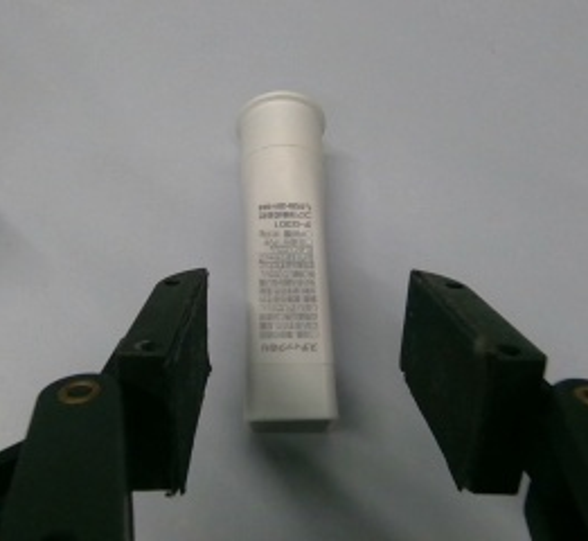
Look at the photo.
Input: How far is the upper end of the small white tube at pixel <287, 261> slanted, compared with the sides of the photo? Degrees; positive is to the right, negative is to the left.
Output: -2
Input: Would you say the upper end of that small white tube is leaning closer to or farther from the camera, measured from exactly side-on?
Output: farther from the camera
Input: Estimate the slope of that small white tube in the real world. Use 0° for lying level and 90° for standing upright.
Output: 2 degrees
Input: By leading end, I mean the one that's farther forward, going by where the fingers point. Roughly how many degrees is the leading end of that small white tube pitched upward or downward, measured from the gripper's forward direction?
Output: 46 degrees upward
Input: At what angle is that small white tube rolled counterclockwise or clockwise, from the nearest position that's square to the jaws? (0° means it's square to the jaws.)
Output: 1 degree counterclockwise
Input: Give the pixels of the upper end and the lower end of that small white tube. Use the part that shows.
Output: <281, 90> and <292, 430>
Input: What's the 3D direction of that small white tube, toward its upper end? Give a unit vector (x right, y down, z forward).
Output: x=-0.04, y=-0.90, z=0.44
